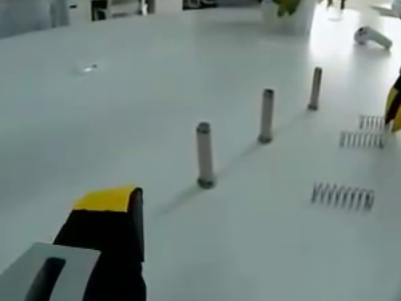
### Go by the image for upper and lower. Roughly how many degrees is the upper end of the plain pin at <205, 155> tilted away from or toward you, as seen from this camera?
41° toward

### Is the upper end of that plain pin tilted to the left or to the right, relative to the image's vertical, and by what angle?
4° left

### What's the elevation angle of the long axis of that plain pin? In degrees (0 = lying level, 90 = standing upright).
85°

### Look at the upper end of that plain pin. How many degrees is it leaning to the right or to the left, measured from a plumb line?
1° right

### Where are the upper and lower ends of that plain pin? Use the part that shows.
<203, 122> and <207, 188>

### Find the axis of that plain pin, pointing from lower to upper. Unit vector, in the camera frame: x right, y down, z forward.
(-0.04, -0.78, -0.63)

